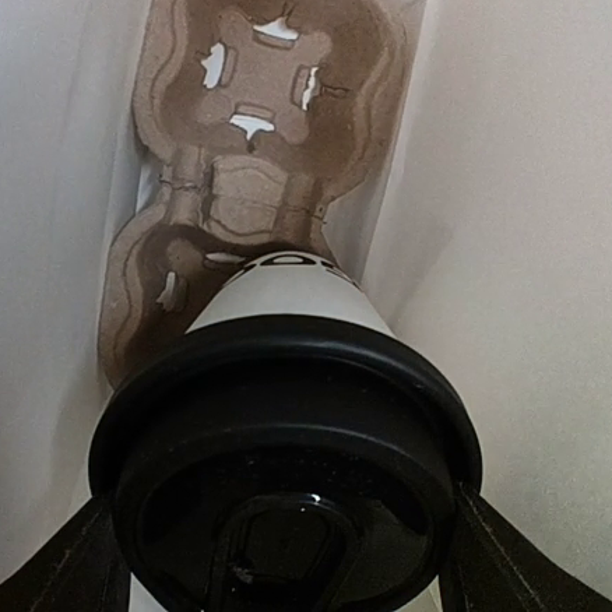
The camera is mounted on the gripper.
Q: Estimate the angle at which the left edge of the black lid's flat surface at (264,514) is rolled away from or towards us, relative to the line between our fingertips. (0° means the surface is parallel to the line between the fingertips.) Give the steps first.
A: Normal (right, down, forward): x=0.05, y=0.32, z=-0.95
Line between the fingertips: x=1.00, y=-0.03, z=0.05
Result: Away by 1 degree
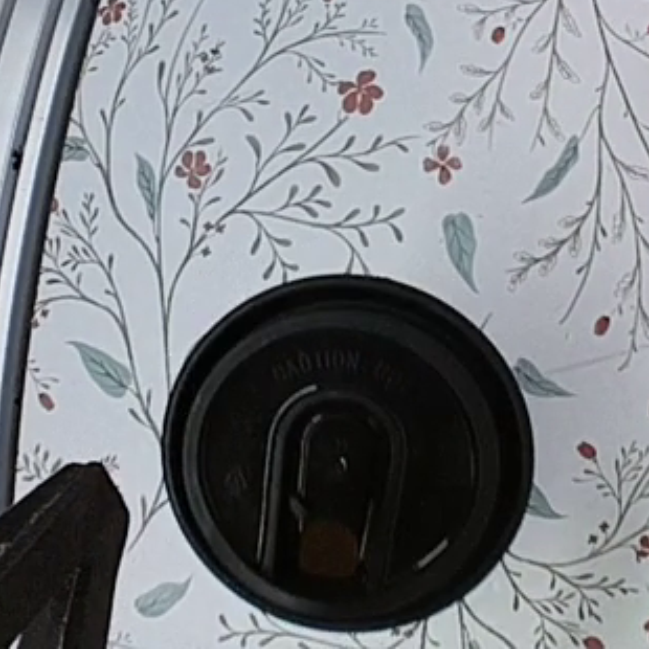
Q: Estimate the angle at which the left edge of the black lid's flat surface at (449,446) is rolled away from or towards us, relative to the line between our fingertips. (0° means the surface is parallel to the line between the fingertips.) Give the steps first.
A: Normal (right, down, forward): x=-0.18, y=0.01, z=-0.98
Line between the fingertips: x=0.99, y=-0.01, z=-0.12
Result: Away by 4 degrees
